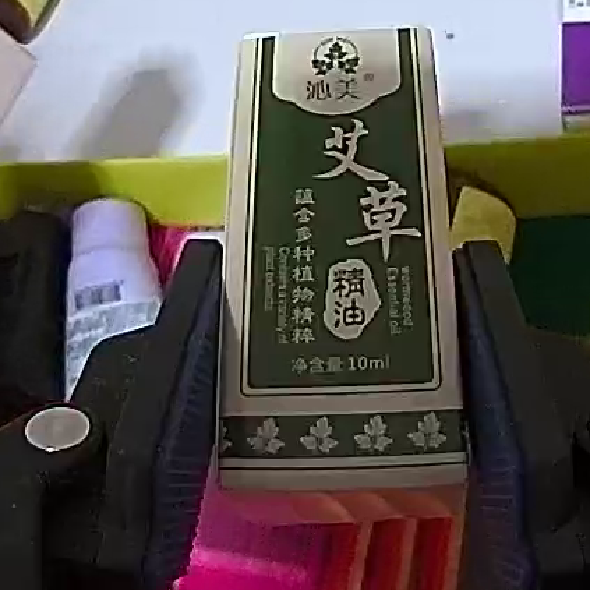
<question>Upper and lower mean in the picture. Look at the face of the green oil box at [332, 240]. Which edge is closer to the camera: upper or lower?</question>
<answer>Lower.</answer>
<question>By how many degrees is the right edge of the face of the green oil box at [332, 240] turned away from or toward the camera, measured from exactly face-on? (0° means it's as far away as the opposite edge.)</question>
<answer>7° toward.</answer>
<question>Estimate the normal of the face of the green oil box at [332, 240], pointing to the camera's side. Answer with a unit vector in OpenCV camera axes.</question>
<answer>[-0.16, -0.34, -0.93]</answer>
